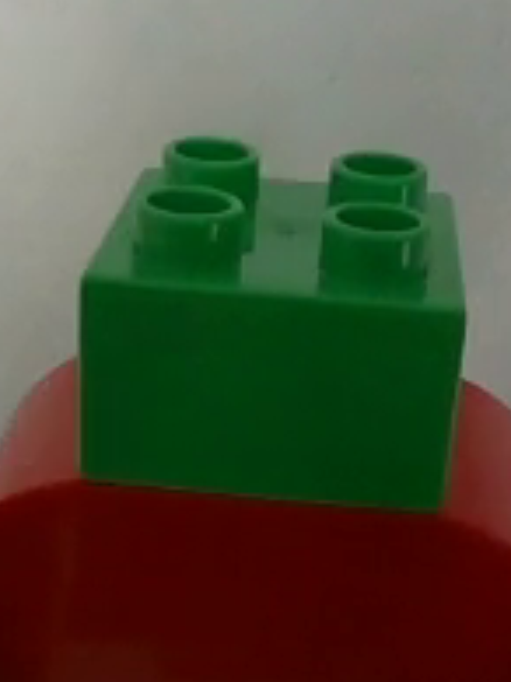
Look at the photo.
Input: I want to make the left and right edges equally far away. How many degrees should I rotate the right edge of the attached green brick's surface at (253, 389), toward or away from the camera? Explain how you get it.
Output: Normal (right, down, forward): x=-0.14, y=0.35, z=-0.93
Result: Turn it away from the camera by 9 degrees
